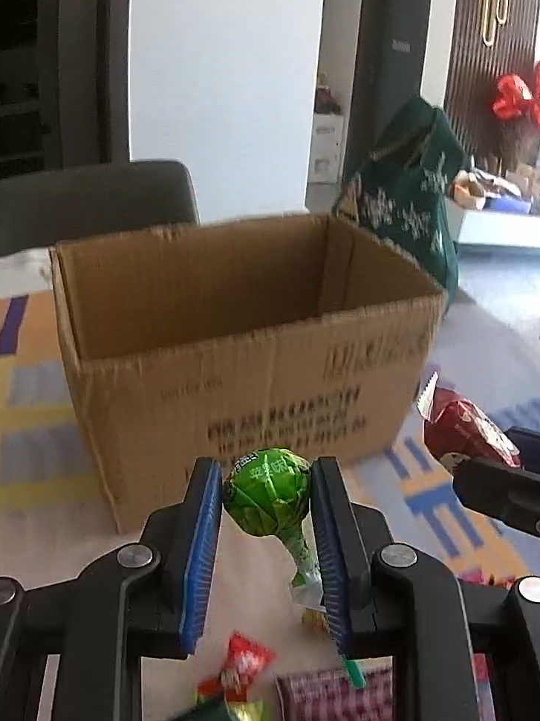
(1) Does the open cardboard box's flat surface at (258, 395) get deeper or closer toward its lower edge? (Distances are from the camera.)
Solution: deeper
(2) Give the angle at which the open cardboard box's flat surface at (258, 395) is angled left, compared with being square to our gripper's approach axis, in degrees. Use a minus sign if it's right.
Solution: -26
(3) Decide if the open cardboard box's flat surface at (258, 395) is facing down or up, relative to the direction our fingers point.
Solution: down
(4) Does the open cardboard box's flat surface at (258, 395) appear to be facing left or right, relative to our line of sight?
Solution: right
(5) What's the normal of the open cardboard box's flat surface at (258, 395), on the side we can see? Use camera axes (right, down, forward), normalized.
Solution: [0.41, 0.60, -0.68]
